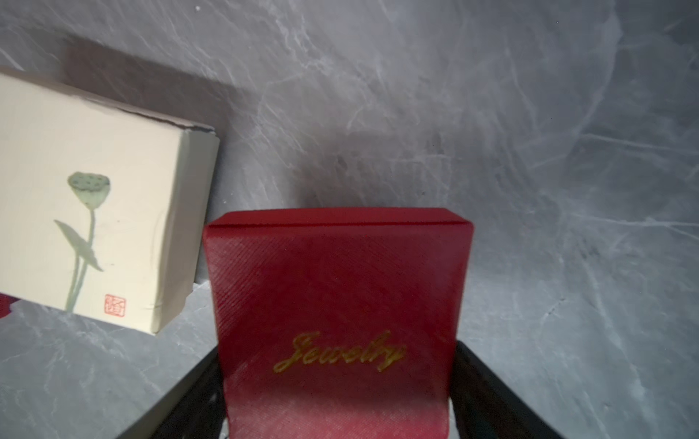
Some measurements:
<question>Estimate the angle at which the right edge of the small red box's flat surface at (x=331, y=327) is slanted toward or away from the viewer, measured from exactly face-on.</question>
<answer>0°.</answer>
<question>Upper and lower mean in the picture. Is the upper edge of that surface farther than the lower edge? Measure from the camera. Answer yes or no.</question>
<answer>No.</answer>
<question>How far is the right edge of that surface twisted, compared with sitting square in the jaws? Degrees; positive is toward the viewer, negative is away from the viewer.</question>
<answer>-3</answer>
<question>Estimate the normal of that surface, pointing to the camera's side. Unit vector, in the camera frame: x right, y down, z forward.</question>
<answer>[0.07, 0.21, -0.97]</answer>
